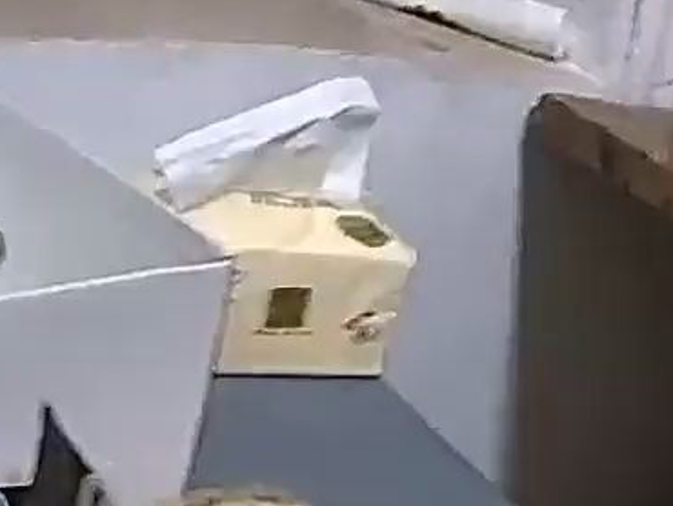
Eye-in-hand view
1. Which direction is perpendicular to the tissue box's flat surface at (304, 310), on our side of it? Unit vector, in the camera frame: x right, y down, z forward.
(0.41, 0.43, -0.80)
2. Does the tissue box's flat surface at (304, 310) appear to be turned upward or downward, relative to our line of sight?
Down.
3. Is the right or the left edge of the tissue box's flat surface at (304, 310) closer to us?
Left.
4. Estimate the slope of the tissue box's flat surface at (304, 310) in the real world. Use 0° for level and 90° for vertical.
89 degrees.
